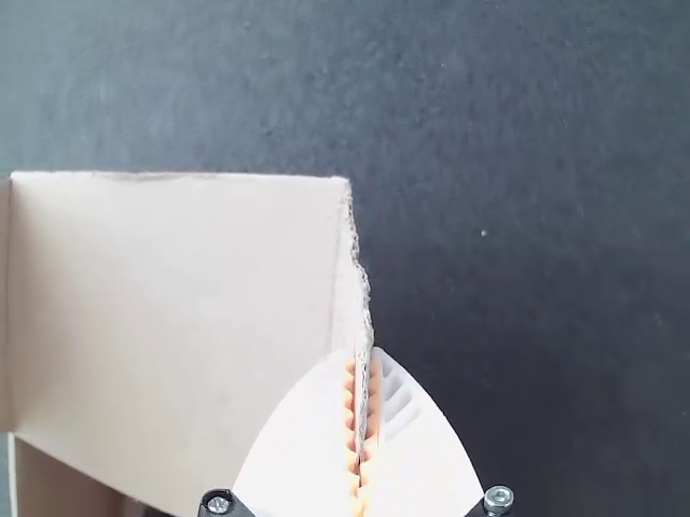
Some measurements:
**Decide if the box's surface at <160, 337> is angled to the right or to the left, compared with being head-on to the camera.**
left

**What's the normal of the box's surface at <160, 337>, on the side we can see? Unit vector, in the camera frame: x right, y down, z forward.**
x=-0.32, y=-0.04, z=-0.95

